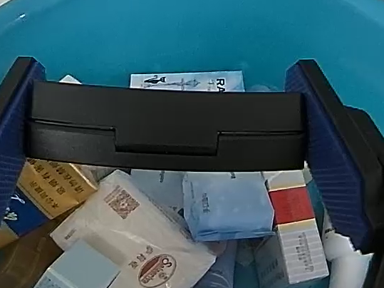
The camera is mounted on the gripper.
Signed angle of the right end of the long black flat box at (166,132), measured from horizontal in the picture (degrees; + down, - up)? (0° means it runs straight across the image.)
3

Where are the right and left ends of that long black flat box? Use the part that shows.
(308,133) and (25,118)

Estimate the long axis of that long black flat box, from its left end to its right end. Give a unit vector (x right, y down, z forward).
(1.00, 0.05, 0.01)

